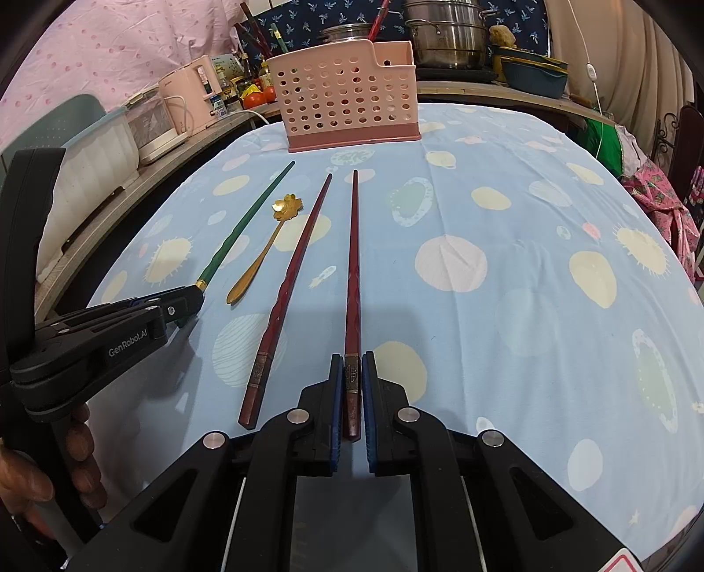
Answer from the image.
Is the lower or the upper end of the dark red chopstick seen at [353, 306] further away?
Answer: the upper end
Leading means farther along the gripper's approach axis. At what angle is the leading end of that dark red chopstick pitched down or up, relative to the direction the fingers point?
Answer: 35 deg up
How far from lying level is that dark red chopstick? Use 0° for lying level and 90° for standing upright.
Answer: 1 deg
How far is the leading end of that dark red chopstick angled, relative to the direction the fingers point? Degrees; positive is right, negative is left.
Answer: 1
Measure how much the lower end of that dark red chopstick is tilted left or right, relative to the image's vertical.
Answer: 1 deg left
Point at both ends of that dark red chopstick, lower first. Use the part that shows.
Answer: [351, 441] and [355, 170]
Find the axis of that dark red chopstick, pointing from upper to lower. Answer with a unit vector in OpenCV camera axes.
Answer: [-0.02, 0.74, -0.67]
